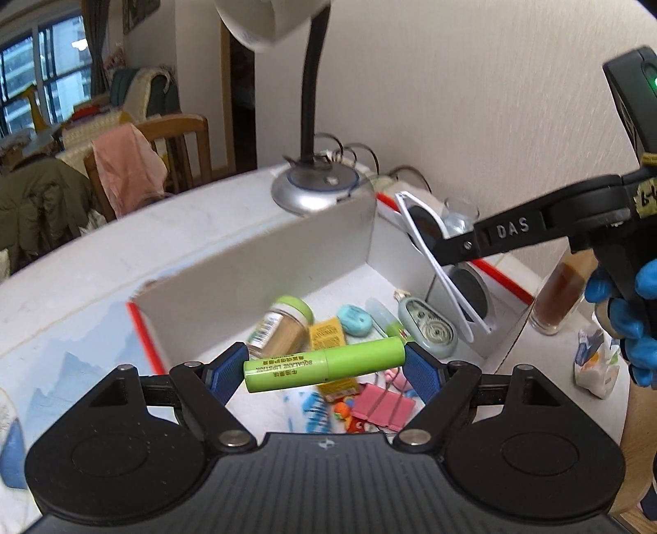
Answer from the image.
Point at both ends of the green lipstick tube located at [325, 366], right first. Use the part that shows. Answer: [405, 350] and [244, 377]
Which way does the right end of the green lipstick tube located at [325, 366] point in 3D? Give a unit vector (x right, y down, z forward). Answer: (0.98, -0.14, 0.13)
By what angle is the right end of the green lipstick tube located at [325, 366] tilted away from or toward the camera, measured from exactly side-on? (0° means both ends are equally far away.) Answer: away by 4 degrees
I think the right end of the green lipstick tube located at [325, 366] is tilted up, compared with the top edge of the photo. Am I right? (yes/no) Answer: yes
